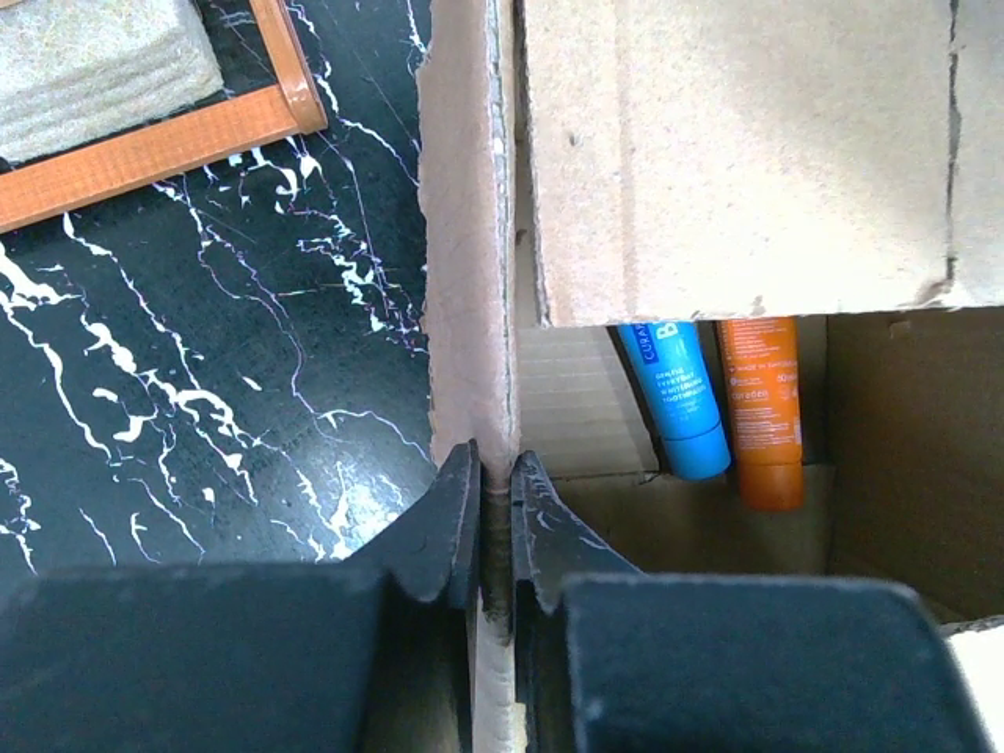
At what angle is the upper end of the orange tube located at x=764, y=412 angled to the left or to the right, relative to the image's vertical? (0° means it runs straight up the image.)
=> 6° left
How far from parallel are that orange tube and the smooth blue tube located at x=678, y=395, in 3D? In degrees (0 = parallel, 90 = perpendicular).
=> 12°
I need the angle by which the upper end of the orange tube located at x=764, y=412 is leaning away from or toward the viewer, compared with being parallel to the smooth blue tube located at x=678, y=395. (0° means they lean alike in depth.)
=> 7° away
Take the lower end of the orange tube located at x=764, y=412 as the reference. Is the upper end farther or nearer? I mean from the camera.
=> Nearer
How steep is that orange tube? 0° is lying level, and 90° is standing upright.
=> 0°
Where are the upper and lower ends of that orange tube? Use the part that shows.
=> x=753, y=317 and x=774, y=510
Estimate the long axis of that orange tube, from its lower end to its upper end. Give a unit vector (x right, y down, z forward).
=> (-0.15, -0.98, -0.10)
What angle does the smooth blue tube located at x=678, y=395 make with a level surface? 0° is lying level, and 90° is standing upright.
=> 2°
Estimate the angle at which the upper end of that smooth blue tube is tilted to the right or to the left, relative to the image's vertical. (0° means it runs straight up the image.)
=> 18° left
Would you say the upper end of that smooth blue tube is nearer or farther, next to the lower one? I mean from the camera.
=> Nearer
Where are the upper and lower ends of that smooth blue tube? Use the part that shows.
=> x=651, y=313 and x=705, y=479
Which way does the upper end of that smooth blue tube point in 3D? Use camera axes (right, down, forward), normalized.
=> (-0.35, -0.93, -0.14)
